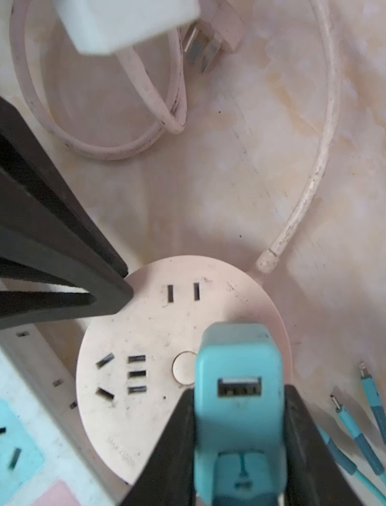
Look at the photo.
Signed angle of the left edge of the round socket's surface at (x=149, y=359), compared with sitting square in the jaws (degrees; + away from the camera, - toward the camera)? -3
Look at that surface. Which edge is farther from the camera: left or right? the left edge
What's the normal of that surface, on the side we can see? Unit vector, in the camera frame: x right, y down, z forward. x=-0.10, y=-0.12, z=-0.99
